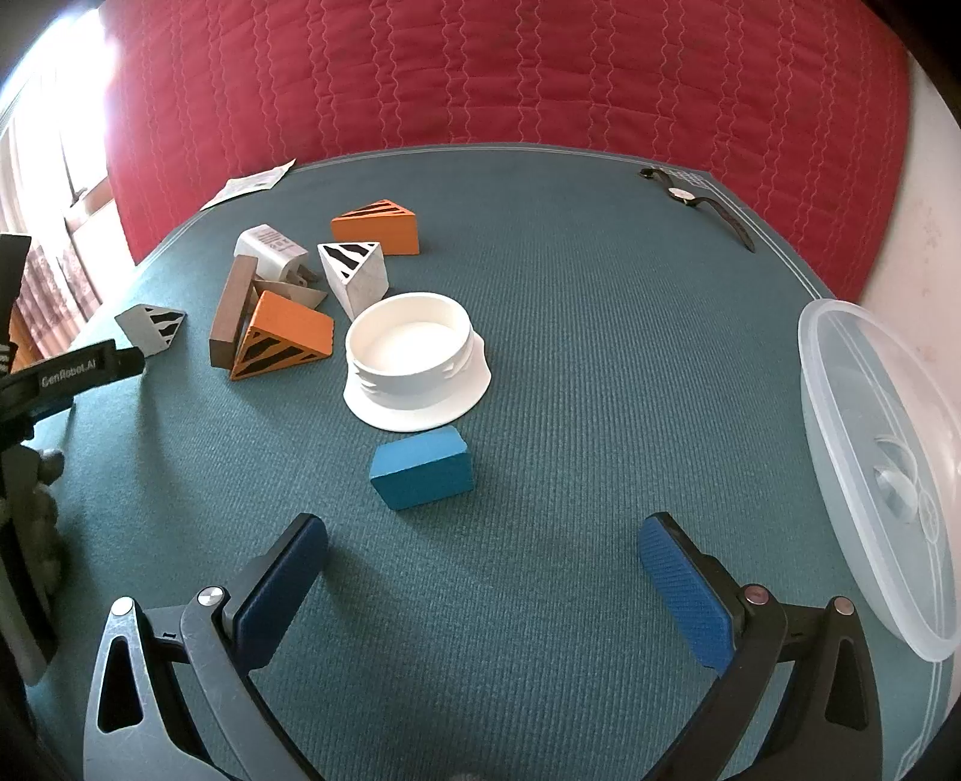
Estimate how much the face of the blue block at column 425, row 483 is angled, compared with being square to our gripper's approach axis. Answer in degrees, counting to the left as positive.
-15

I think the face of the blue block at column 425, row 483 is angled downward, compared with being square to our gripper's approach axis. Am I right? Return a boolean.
true

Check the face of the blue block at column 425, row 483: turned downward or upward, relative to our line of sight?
down

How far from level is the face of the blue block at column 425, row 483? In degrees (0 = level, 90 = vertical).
81 degrees

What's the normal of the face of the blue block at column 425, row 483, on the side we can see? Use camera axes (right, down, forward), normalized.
(0.23, 0.63, -0.74)

